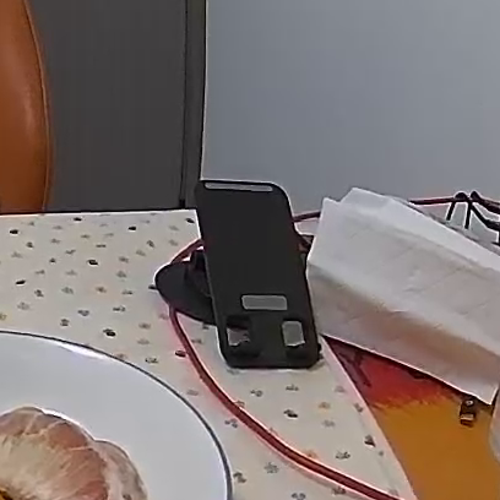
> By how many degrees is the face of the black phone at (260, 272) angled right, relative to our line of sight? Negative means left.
24
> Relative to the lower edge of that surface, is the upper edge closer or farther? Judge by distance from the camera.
Farther.
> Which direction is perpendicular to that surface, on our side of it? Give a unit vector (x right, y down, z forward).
(0.35, -0.46, -0.81)
